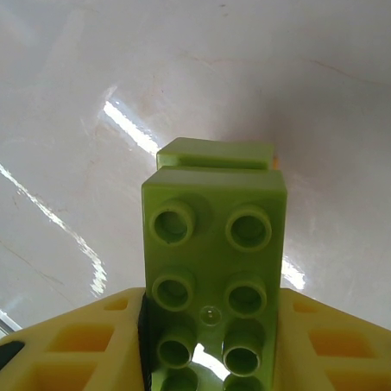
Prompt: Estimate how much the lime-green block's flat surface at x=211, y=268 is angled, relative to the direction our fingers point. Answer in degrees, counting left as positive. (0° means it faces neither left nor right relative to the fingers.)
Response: 7

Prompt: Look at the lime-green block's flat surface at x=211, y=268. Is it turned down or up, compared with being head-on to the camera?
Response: Down.

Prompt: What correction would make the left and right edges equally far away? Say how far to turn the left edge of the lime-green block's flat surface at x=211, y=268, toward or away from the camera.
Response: Turn it 7 degrees toward the camera.

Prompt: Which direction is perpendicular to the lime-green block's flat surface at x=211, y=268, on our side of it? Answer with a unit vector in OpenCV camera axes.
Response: [-0.15, 0.28, -0.95]

